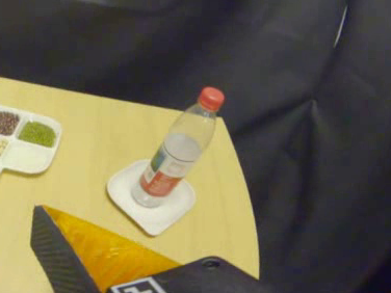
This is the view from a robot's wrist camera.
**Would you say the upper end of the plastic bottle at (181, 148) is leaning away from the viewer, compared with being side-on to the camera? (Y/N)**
N

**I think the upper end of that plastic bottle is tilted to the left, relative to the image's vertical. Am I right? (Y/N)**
N

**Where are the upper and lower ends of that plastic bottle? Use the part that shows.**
(215, 88) and (140, 204)

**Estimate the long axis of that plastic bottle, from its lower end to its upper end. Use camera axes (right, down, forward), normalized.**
x=0.44, y=-0.75, z=-0.49

